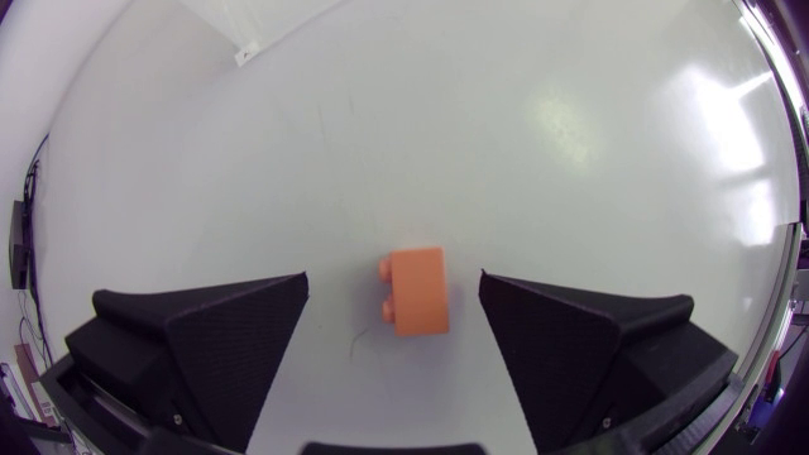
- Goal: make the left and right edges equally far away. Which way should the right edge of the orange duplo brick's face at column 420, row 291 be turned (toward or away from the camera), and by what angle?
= 0 degrees.
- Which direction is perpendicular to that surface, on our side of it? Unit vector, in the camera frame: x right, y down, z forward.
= [-0.06, -0.07, -1.00]
